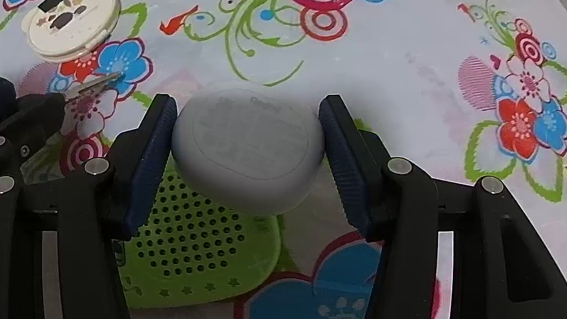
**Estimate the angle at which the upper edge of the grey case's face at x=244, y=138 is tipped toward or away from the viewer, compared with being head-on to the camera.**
25 degrees away.

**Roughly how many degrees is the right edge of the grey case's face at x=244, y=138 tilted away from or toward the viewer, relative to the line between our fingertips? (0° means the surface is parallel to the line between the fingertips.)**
2 degrees away.

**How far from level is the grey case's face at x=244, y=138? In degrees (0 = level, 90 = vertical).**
7 degrees.

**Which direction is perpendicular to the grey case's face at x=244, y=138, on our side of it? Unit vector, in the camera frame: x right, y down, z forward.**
(0.14, -0.36, -0.92)

